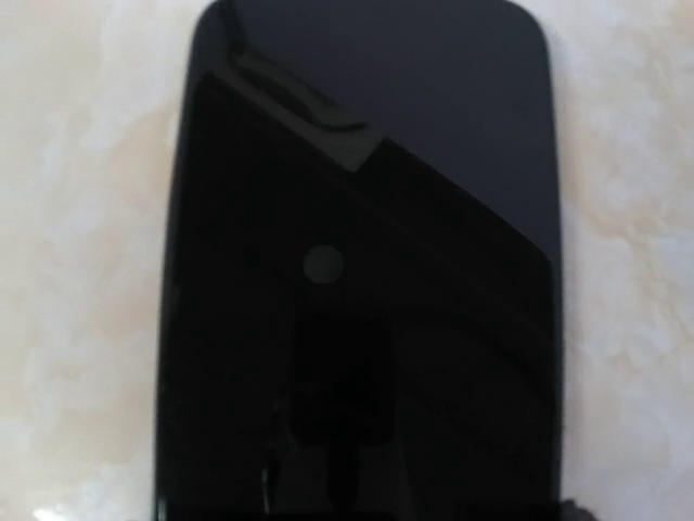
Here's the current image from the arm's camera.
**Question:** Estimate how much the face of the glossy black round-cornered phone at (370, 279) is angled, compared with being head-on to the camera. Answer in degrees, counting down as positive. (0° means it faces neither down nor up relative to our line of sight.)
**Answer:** -7

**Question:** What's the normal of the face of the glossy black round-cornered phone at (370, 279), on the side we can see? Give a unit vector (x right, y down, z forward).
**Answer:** (-0.02, -0.16, -0.99)

